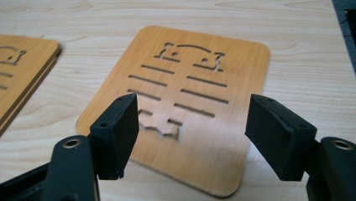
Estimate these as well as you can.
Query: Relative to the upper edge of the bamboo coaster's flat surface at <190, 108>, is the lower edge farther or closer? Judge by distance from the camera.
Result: Closer
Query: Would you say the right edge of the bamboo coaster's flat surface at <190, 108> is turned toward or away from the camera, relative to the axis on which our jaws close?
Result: Toward
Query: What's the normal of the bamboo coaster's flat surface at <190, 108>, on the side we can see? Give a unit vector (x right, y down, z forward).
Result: x=-0.15, y=-0.49, z=-0.86
